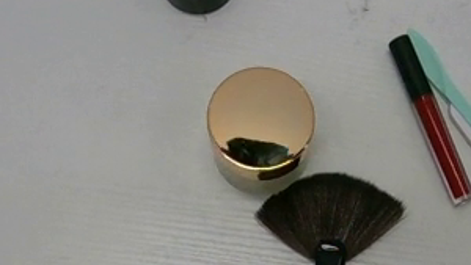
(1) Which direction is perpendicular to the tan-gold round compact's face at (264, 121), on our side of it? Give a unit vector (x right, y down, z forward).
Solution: (-0.05, -0.33, -0.94)
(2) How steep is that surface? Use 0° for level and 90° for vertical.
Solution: 2°
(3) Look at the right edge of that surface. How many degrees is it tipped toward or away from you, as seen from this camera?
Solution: 0°
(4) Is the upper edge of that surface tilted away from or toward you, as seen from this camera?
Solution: away from me
